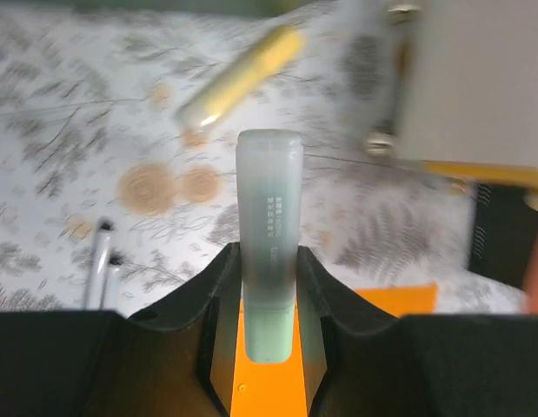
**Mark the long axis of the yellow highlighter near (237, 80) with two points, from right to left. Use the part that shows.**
(298, 29) and (181, 129)

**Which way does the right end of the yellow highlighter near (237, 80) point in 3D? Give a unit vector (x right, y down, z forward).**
[0.74, -0.67, 0.08]

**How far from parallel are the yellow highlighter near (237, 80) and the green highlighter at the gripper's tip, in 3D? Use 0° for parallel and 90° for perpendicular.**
55°

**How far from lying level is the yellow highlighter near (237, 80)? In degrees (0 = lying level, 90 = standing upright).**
9°

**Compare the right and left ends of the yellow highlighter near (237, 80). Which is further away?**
Right

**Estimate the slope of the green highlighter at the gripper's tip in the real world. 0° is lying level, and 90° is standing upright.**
10°

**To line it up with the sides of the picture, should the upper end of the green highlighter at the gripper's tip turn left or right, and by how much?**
0°

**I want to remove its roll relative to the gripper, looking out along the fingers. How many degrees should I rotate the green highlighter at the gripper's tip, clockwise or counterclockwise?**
0°

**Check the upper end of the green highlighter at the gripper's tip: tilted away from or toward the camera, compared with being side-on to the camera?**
Toward

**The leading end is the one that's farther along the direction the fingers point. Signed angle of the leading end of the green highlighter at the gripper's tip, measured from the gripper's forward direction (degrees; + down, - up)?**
-65

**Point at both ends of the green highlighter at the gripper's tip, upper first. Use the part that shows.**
(267, 129) and (269, 362)

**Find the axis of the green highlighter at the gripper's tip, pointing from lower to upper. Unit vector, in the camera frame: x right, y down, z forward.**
[-0.01, -0.90, -0.43]

